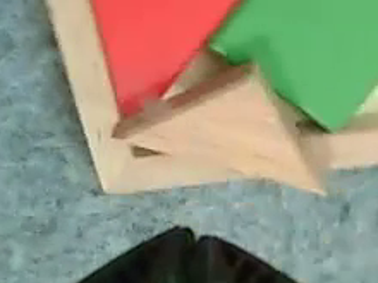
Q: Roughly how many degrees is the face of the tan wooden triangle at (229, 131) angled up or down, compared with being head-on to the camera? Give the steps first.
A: Normal (right, down, forward): x=-0.11, y=0.72, z=-0.69
Result: Down by 45°
